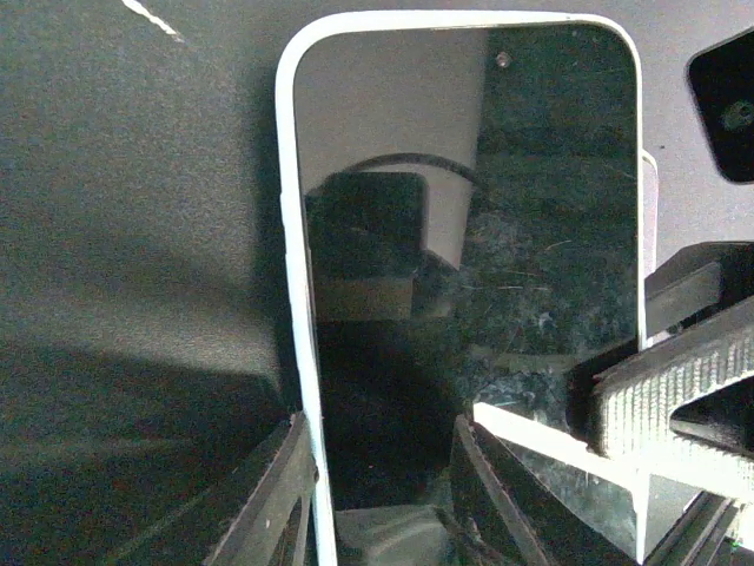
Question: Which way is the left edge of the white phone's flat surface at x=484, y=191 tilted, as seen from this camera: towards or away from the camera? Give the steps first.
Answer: Normal (right, down, forward): [0.23, 0.10, -0.97]
Result: towards

